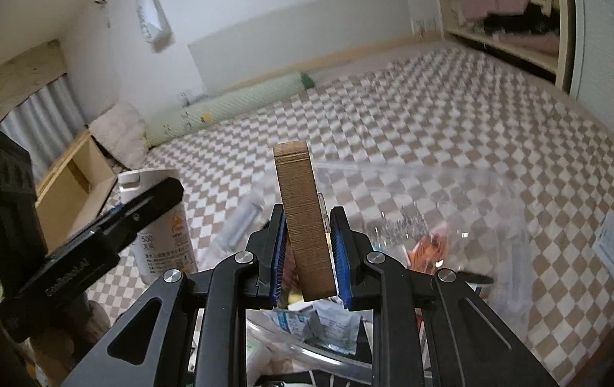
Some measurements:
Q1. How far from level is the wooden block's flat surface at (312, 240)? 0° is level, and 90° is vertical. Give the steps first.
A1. Normal (right, down, forward): (-0.01, 0.01, -1.00)
Up: (-0.29, -0.62, -0.73)
Result: 44°

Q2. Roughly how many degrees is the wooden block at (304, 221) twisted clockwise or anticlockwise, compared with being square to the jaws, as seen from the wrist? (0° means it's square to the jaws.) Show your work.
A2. Ends: upper (288, 142); lower (321, 298)
Axis, lower to upper (right, down, forward): (-0.20, -0.98, -0.01)
Fingers: (0.01, -0.42, 0.91)
Result: Anticlockwise by 13°

